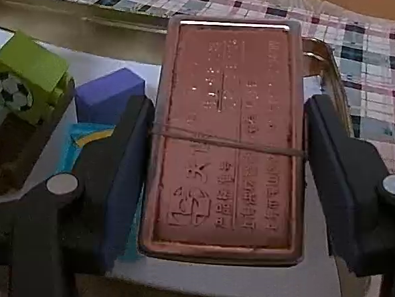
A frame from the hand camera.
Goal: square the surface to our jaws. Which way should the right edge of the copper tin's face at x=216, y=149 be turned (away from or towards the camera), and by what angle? turn it 2° towards the camera
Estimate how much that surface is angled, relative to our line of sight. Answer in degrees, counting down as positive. -20
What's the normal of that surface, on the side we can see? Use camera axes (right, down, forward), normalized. x=-0.02, y=-0.34, z=-0.94
